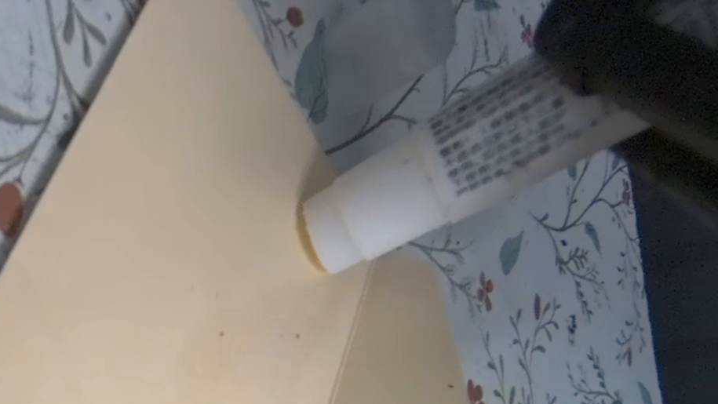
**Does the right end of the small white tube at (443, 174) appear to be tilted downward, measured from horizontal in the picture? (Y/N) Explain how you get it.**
Ends: right (629, 73); left (310, 245)
Result: N

